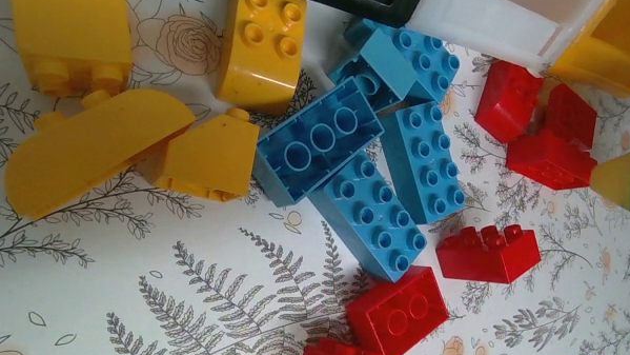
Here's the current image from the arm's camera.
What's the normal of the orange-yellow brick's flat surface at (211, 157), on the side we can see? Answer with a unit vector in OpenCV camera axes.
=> x=0.48, y=-0.13, z=-0.87
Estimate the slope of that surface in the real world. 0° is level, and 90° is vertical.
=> 1 deg.
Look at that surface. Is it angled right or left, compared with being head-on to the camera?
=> Right.
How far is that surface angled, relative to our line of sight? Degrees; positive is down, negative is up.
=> -11
